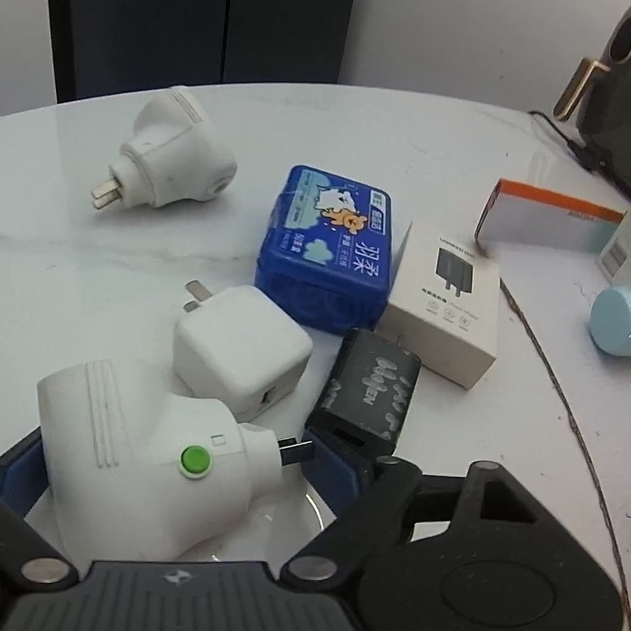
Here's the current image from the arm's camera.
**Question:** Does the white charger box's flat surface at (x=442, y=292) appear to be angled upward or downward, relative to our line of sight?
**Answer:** up

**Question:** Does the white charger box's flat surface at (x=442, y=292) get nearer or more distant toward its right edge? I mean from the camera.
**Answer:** more distant

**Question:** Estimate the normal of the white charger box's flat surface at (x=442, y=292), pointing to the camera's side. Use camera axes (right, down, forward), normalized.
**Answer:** [0.28, -0.63, -0.72]

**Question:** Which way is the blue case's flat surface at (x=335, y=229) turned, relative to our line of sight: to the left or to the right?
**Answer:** right

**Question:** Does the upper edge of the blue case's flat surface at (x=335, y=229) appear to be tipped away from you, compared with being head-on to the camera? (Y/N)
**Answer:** Y

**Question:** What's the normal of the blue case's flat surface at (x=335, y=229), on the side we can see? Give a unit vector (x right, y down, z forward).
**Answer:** [0.27, -0.65, -0.71]

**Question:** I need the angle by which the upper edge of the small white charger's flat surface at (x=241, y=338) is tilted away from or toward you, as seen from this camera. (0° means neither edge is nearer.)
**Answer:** 37 deg away

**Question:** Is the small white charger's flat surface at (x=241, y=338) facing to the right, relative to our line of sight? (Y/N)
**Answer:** Y

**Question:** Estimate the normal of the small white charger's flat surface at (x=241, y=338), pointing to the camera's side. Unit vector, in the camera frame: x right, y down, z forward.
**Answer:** [0.27, -0.64, -0.72]

